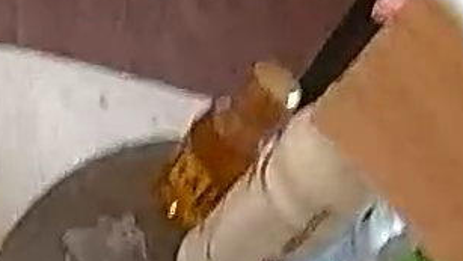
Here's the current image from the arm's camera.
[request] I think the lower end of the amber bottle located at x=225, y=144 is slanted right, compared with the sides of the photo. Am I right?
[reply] no
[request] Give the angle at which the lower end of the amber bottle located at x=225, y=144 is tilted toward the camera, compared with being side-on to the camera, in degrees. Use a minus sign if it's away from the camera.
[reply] -28
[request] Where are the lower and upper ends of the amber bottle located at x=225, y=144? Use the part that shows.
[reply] x=161, y=219 and x=286, y=68
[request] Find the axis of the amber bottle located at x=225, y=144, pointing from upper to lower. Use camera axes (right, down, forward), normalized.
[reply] x=-0.58, y=0.68, z=0.44
